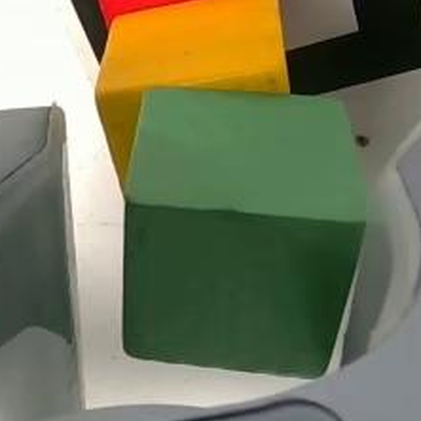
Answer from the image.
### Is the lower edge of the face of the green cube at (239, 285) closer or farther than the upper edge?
farther

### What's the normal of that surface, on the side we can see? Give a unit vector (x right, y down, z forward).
[-0.03, 0.50, -0.86]

